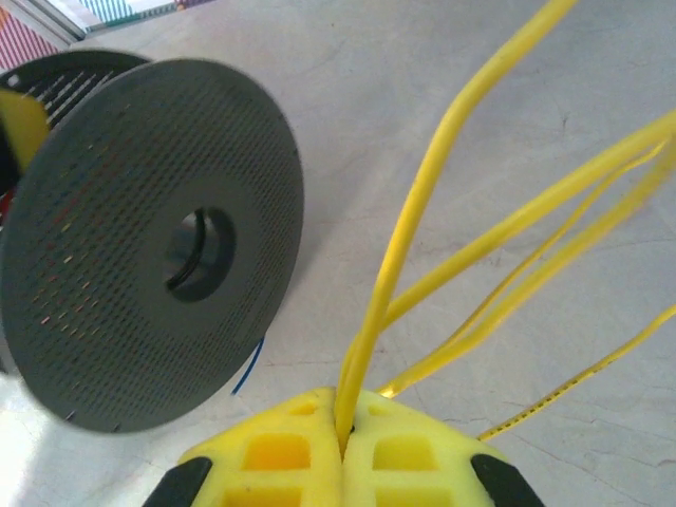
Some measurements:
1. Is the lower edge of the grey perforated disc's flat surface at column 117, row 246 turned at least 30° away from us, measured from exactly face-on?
nope
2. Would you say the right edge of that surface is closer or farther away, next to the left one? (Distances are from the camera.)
farther away
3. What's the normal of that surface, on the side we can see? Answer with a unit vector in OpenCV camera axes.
[0.84, 0.30, -0.46]
